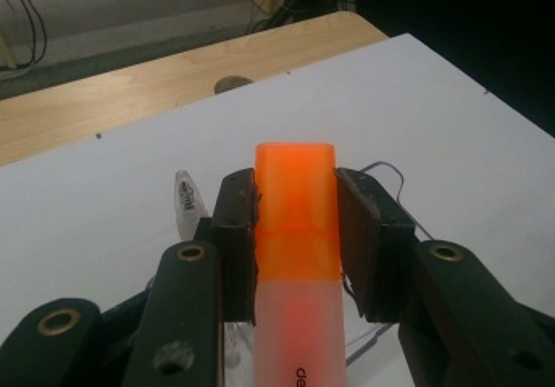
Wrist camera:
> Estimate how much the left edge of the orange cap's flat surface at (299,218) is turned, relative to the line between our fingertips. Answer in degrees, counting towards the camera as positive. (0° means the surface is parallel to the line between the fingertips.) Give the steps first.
Normal (right, down, forward): x=0.07, y=-0.34, z=-0.94
Line between the fingertips: x=1.00, y=0.00, z=0.05
Result: 1
